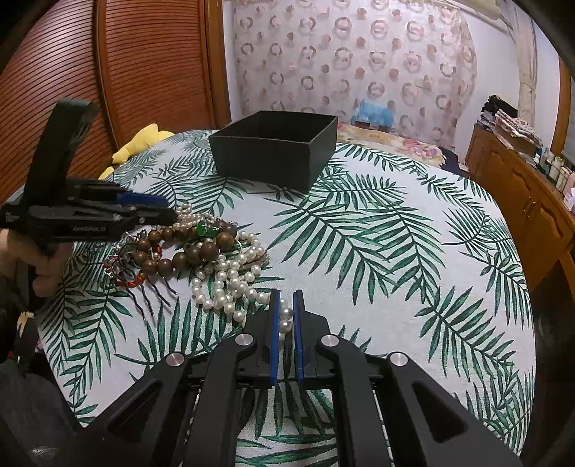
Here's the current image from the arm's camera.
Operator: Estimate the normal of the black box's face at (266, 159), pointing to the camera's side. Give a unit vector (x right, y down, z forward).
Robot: [-0.40, 0.67, -0.63]
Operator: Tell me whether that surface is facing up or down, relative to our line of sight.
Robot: Down.
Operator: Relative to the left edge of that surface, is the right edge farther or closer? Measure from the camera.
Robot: Closer.
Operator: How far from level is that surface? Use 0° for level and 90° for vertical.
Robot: 89°.
